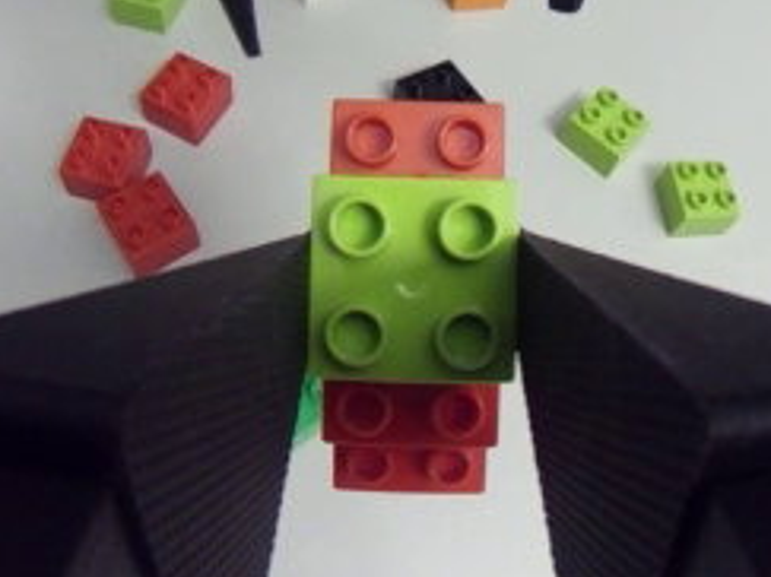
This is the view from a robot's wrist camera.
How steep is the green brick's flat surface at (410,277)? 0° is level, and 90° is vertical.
32°

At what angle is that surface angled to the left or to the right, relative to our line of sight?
to the left by 1°

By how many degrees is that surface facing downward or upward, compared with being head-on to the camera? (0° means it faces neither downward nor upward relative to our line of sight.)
downward by 6°

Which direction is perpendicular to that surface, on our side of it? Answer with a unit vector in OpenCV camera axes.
x=-0.06, y=0.12, z=-0.99

